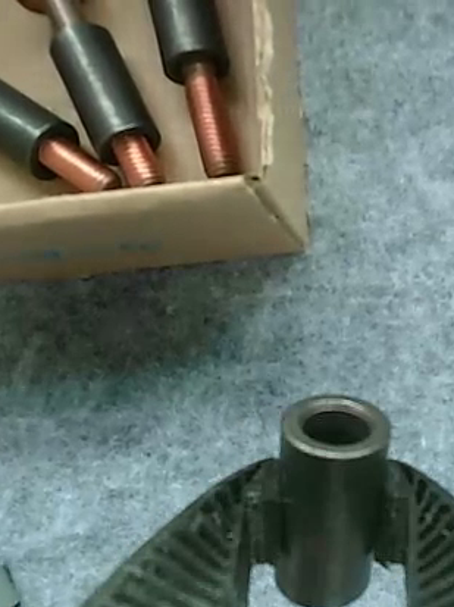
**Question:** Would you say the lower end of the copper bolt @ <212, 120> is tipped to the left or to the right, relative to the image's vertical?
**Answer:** right

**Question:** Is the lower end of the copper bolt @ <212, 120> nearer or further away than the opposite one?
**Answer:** nearer

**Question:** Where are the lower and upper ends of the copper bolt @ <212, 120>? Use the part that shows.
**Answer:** <226, 176> and <196, 61>

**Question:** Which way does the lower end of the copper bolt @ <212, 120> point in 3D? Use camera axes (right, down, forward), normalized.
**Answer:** (0.24, 0.95, -0.19)

